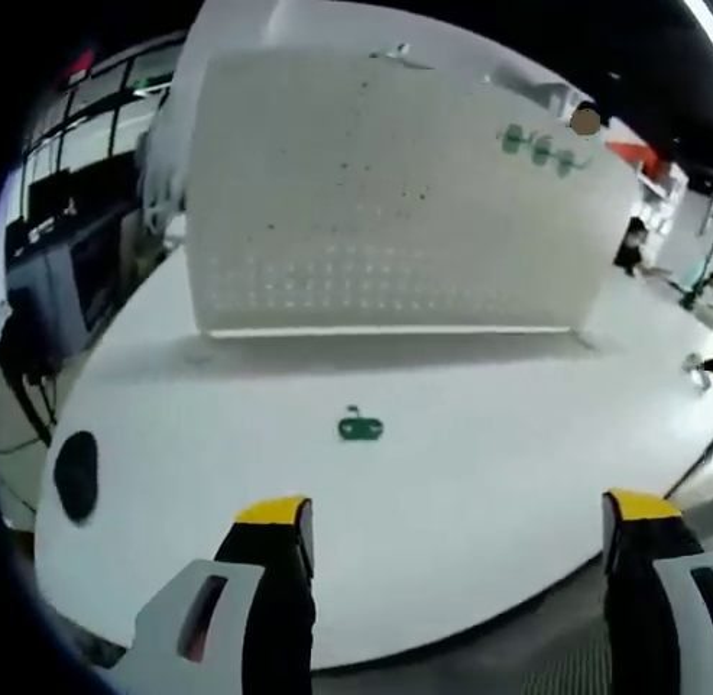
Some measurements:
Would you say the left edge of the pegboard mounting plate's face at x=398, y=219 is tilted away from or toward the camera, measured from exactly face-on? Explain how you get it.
Normal (right, down, forward): [0.16, 0.58, -0.80]
Result: toward the camera
